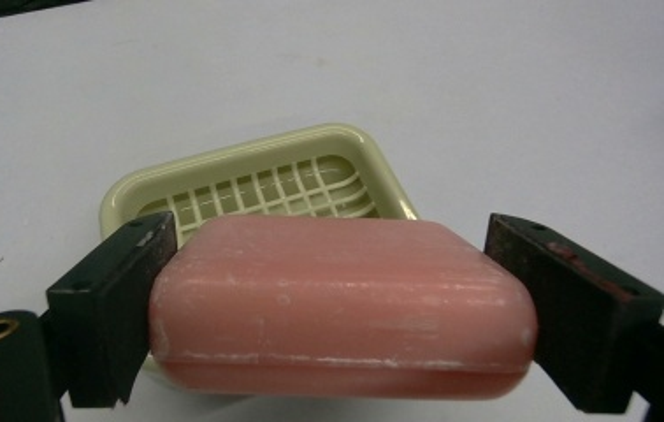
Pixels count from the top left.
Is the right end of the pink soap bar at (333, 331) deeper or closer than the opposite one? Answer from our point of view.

Deeper

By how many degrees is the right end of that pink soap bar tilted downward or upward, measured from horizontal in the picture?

1° up

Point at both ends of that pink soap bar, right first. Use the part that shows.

(536, 326) and (147, 333)

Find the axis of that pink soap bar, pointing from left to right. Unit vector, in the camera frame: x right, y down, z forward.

(0.99, -0.01, 0.12)

